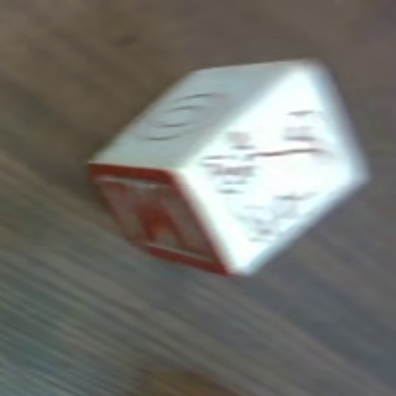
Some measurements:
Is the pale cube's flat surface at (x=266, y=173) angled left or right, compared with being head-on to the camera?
right

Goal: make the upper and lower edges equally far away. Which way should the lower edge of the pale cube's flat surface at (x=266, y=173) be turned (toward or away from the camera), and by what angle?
turn it 12° toward the camera

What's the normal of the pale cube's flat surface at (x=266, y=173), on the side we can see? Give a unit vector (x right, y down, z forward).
[0.60, 0.18, -0.78]

